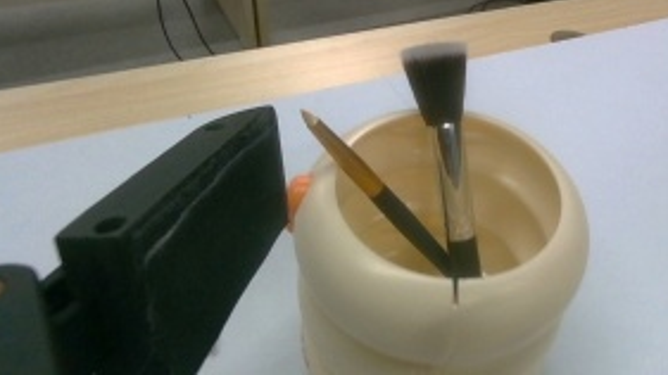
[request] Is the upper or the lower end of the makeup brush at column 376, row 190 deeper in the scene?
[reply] Lower.
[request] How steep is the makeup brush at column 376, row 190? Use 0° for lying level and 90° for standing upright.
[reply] 47 degrees.
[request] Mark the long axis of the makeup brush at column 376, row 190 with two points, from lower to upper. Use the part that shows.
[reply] column 451, row 270 and column 302, row 110
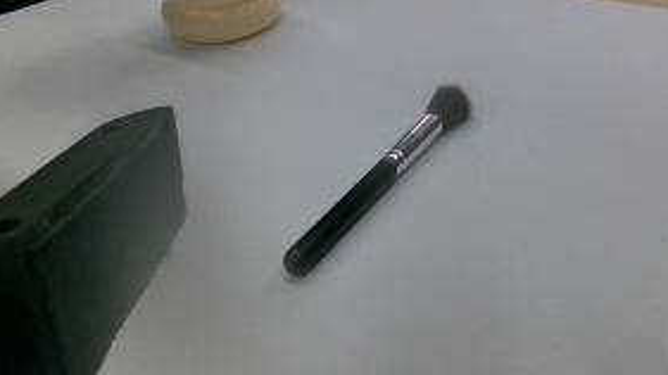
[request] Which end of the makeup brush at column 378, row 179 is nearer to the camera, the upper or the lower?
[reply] Lower.
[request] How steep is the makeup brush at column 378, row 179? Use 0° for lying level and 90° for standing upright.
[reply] 2 degrees.
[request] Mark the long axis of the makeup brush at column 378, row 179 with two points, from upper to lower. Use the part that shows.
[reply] column 463, row 92 and column 288, row 271
